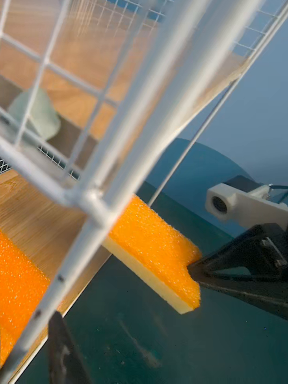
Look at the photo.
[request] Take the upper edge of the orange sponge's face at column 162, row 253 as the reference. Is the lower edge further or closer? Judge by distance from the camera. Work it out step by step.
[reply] Normal (right, down, forward): (0.56, -0.62, -0.56)
Result: Closer.
